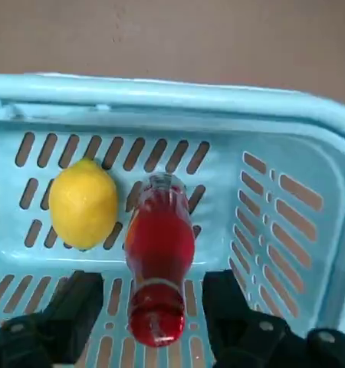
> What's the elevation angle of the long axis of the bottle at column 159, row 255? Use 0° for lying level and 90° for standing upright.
82 deg
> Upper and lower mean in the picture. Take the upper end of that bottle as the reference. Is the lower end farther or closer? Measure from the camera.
closer
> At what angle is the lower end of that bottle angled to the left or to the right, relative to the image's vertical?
2 deg to the left
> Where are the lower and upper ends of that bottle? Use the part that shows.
column 156, row 347 and column 161, row 173
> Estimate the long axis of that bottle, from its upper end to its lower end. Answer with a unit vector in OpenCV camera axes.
x=0.02, y=0.44, z=-0.90
